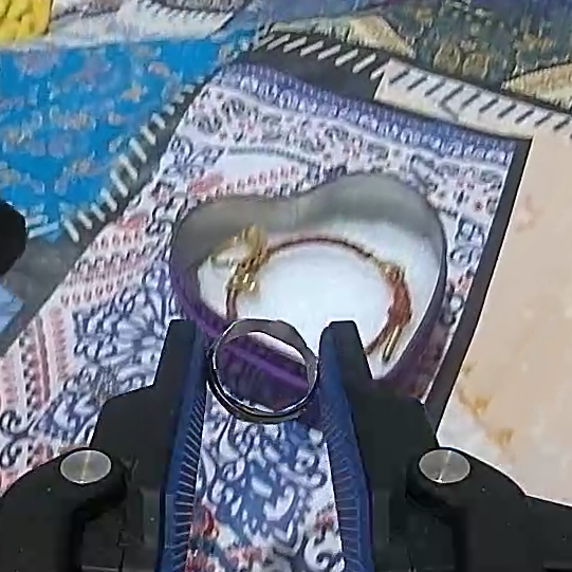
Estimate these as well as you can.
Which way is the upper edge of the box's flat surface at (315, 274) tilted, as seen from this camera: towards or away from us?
Away.
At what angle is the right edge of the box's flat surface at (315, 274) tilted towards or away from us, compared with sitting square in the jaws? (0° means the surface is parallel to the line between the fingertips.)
3 degrees towards.
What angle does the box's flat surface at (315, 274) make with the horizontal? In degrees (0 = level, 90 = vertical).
3 degrees.
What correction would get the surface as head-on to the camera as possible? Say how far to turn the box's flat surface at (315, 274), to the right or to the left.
Turn it 2 degrees left.
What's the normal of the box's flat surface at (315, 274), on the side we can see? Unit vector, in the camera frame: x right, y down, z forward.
x=-0.01, y=-0.59, z=-0.81
